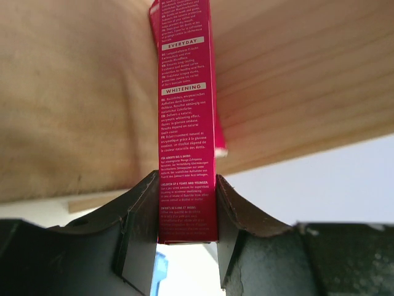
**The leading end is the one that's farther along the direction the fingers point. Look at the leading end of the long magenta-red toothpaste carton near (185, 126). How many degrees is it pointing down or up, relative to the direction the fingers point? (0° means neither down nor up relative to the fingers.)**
27° up.

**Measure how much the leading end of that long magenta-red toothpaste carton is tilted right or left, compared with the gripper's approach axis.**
3° left.

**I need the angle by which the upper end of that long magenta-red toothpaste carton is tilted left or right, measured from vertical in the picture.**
1° left.

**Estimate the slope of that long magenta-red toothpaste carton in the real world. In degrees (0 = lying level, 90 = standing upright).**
8°.

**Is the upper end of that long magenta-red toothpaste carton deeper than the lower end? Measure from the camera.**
Yes.

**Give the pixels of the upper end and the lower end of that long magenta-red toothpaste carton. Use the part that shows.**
(182, 0) and (188, 242)

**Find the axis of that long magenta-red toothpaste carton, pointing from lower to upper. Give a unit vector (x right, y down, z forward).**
(-0.03, -0.97, 0.22)

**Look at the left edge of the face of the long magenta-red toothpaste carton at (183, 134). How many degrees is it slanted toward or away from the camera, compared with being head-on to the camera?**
17° away from the camera.

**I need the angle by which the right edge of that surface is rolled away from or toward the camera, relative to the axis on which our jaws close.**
13° toward the camera.

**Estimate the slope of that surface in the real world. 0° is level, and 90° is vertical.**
75°.

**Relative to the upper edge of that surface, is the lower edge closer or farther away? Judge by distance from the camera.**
Closer.

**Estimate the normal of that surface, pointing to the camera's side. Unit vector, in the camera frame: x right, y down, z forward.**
(-0.23, -0.21, -0.95)

